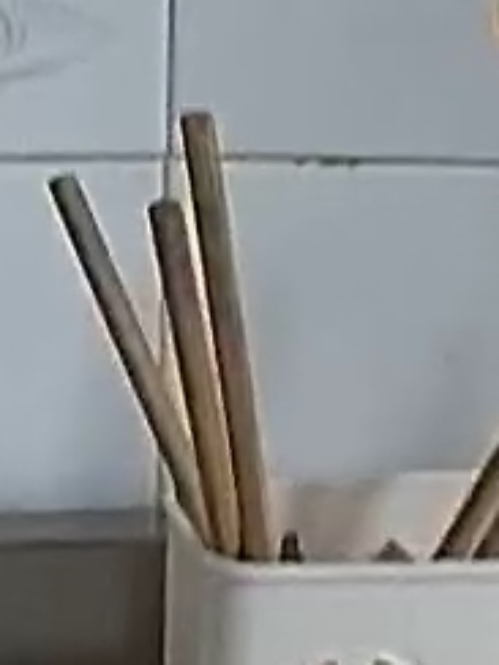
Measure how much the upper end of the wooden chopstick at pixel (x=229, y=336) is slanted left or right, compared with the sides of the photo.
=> left by 8°
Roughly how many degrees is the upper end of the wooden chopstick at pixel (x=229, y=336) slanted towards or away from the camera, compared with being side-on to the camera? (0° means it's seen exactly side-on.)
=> towards the camera by 13°
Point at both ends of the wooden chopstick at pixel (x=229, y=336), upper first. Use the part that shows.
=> (x=196, y=111) and (x=261, y=560)
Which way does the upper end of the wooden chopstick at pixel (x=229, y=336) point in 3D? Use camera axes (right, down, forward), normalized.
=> (-0.14, -0.97, -0.22)
